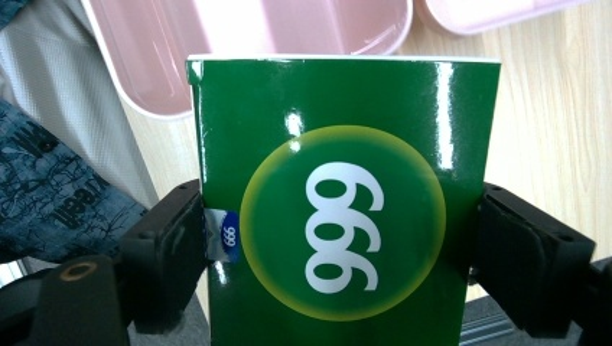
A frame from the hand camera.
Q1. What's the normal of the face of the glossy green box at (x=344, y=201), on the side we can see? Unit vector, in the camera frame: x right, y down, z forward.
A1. (-0.01, 0.21, -0.98)

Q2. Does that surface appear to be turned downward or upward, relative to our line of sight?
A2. downward

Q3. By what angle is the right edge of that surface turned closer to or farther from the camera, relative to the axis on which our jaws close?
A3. 1° closer to the camera

